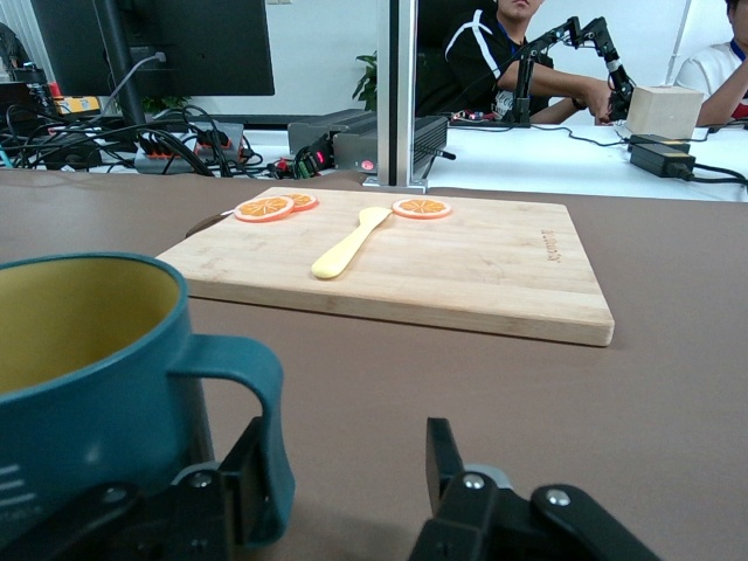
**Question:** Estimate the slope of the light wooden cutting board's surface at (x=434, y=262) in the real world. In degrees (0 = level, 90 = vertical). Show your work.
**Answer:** Normal (right, down, forward): [-0.01, -0.89, -0.45]
Up: [-0.01, -0.90, -0.44]
Result: 1°

